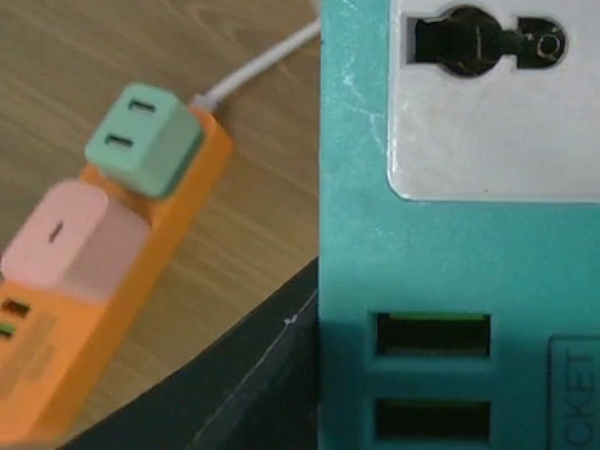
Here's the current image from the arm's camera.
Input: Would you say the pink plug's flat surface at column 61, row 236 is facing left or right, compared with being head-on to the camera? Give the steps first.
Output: Normal (right, down, forward): (-0.20, -0.26, -0.95)
Result: Left.
